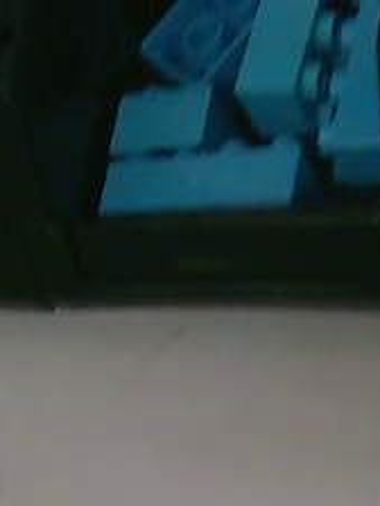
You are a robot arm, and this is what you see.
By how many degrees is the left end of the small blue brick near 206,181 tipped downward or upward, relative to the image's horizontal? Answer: down by 5°
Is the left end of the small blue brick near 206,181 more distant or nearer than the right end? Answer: more distant
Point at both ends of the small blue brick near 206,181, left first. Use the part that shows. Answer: 98,191 and 315,172
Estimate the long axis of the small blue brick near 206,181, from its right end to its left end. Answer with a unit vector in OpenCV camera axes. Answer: [-0.91, 0.04, 0.42]
